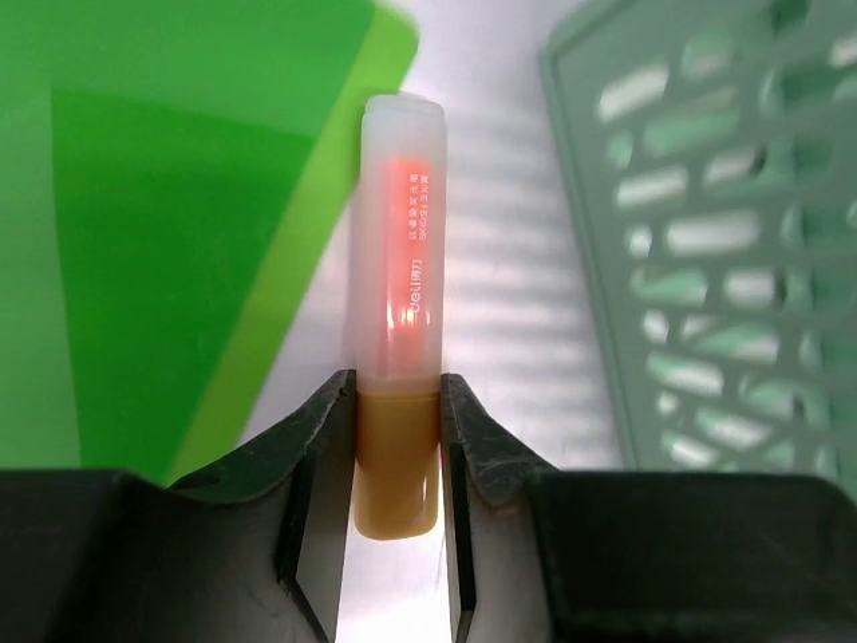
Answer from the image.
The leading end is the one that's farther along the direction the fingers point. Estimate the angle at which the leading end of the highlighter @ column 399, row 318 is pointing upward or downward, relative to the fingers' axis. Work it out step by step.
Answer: Ends: upper column 402, row 95; lower column 396, row 539
Axis, lower to upper (right, down, forward): [0.02, -0.99, -0.15]
Fingers: [0.00, -0.77, 0.64]
Result: 48° up
